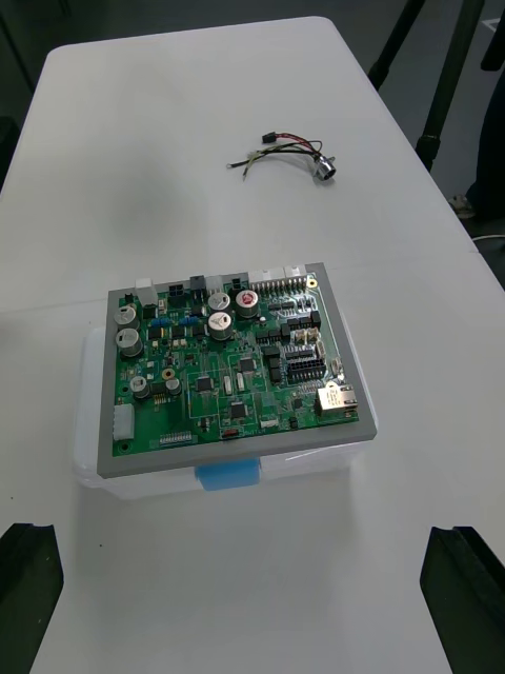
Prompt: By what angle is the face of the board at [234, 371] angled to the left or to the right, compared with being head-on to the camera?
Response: 5 deg left

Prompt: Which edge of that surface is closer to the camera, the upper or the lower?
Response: lower

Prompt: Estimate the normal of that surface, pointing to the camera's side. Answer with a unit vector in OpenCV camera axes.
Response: [-0.04, -0.53, -0.85]

